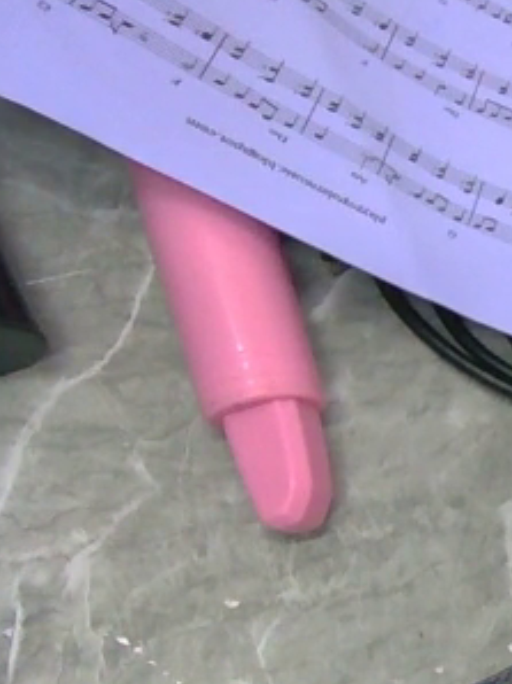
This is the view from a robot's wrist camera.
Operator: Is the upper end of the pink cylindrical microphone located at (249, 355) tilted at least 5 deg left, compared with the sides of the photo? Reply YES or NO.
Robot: YES
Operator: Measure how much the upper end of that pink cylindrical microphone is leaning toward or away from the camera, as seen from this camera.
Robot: 18 deg away.
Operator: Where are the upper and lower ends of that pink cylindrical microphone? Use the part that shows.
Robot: (183, 160) and (309, 532)
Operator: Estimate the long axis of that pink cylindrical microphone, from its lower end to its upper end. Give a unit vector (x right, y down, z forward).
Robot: (-0.22, -0.93, 0.30)
